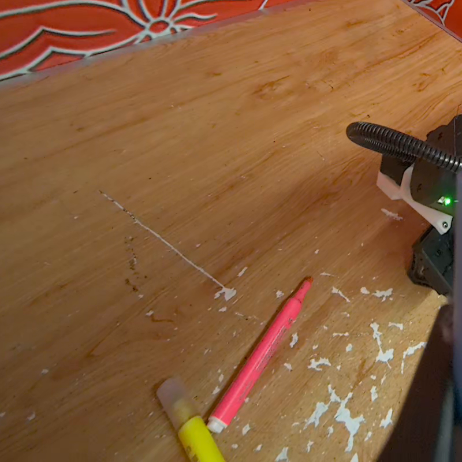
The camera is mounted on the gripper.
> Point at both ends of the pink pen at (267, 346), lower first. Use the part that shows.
(212, 432) and (311, 277)
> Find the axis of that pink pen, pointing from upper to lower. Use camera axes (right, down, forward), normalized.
[-0.59, 0.72, -0.35]
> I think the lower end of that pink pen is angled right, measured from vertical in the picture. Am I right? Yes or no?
No.
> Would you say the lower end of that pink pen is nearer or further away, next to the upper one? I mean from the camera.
Nearer.
